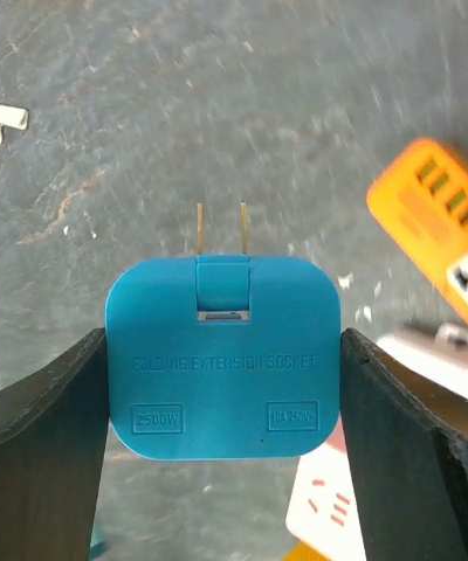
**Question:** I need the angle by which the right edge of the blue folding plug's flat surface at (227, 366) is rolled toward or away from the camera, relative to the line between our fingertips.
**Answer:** Away by 1°.

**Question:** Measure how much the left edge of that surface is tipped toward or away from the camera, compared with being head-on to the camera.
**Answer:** 0°.

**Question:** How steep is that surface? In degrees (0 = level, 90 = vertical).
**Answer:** 40°.

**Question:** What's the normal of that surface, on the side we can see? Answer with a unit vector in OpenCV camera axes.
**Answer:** [0.02, 0.05, -1.00]

